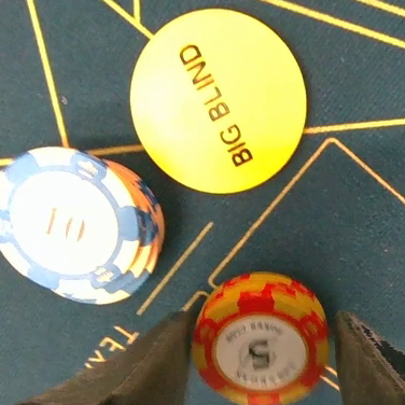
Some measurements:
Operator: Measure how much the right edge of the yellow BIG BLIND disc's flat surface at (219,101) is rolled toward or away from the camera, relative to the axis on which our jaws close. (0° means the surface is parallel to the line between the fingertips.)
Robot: toward the camera by 1°
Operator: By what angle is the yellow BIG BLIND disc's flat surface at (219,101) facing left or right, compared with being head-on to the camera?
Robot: left by 6°
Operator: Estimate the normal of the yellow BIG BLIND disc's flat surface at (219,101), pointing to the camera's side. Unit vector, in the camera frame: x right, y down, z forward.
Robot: (-0.14, 0.23, -0.96)
